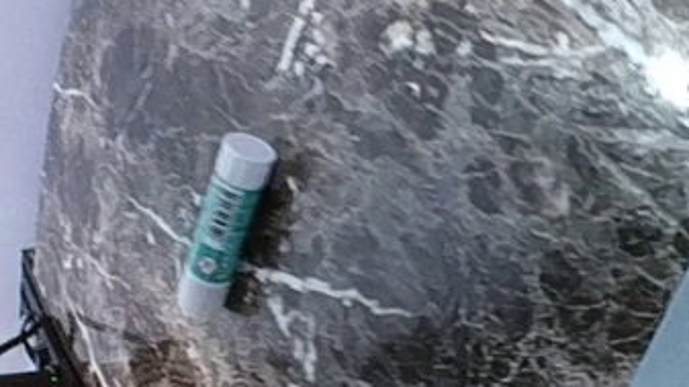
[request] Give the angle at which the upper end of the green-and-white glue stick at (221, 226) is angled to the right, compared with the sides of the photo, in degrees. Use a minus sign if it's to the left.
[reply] 18
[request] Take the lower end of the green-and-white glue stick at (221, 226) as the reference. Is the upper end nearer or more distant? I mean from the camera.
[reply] Nearer.
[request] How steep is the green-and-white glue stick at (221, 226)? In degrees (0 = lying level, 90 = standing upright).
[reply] 1°.
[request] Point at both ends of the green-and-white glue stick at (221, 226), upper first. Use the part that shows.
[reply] (253, 136) and (194, 318)
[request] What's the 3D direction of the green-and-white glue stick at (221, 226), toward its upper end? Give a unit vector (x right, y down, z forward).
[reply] [0.37, -0.83, -0.41]
